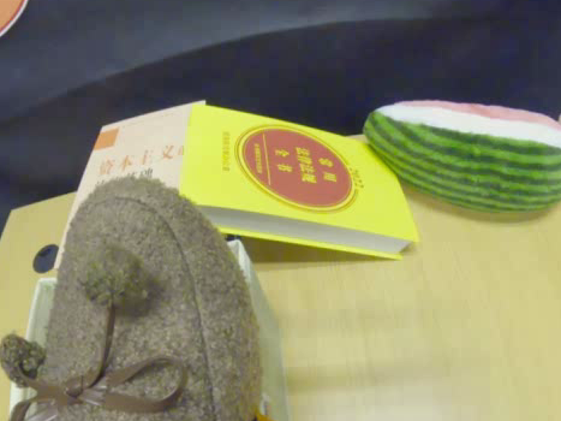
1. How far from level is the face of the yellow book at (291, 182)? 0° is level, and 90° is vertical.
30 degrees
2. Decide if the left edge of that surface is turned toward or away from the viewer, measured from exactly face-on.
Toward the viewer
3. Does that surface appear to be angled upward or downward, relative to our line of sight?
Upward
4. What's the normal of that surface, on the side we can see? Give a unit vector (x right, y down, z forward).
[0.39, -0.62, -0.68]
